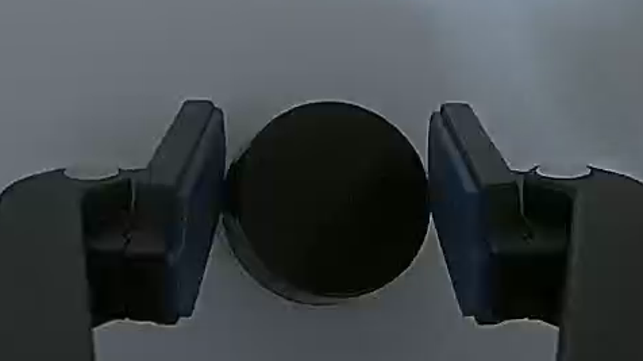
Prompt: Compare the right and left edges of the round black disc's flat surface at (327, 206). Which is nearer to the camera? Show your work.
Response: Normal (right, down, forward): x=0.17, y=-0.26, z=-0.95
Result: left

